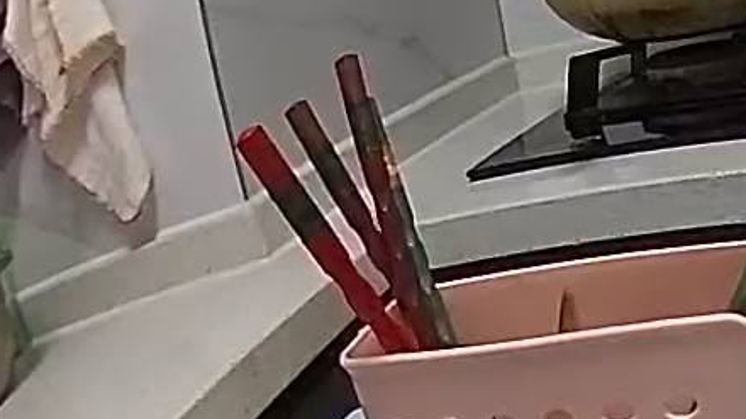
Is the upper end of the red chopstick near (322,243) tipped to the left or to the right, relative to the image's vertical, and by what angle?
Left by 35 degrees
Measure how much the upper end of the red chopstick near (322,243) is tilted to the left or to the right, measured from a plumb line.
Left by 17 degrees
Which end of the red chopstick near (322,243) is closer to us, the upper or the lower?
Upper
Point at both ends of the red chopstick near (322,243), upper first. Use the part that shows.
(244,128) and (404,356)
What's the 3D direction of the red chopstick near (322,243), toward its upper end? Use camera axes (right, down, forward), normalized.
(-0.54, -0.77, -0.35)
